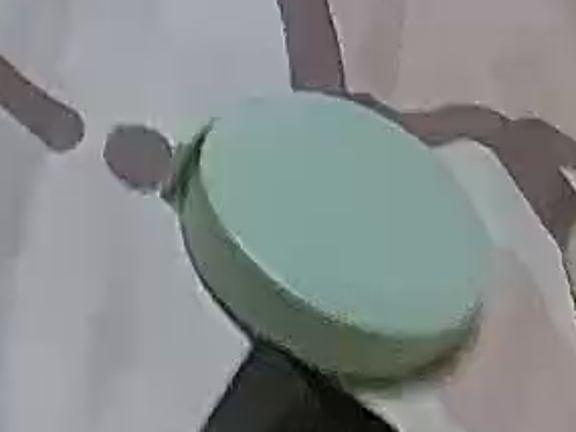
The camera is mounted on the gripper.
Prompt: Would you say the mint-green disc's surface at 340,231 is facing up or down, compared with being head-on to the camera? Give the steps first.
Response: Normal (right, down, forward): (0.36, -0.66, -0.66)
Result: Up

